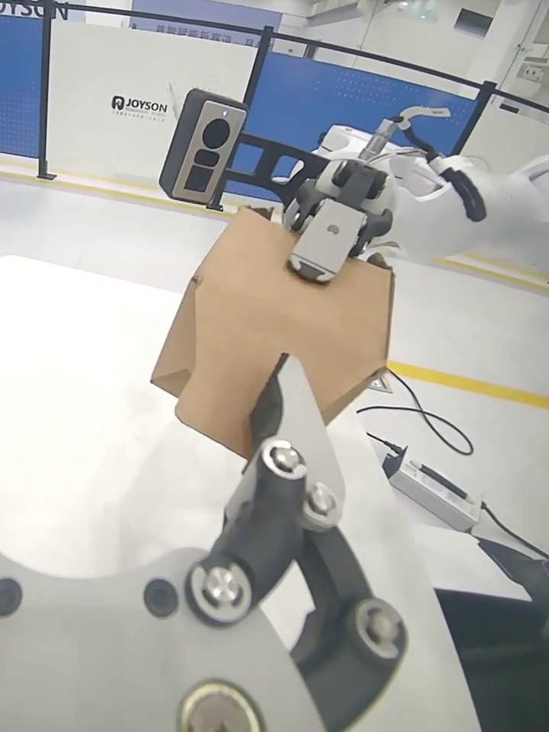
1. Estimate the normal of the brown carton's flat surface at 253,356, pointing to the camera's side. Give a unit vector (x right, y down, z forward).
[0.24, -0.21, -0.95]
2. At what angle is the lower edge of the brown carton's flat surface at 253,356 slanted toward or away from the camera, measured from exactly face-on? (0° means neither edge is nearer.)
Toward by 14 deg
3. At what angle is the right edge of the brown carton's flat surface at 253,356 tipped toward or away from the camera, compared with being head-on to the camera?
Away by 12 deg
